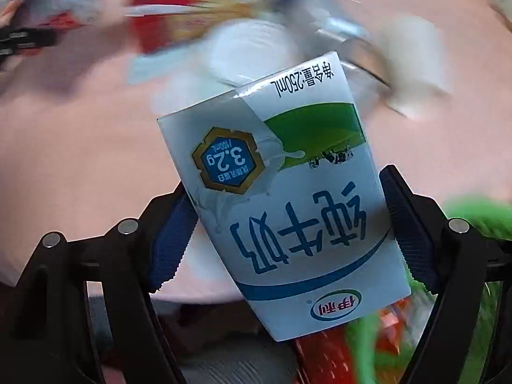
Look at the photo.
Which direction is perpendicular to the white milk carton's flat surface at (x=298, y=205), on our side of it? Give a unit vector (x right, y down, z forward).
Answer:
x=-0.04, y=0.30, z=-0.95
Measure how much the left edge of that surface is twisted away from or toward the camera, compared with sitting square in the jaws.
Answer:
toward by 4°
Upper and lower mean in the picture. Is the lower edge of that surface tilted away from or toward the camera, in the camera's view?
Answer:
away
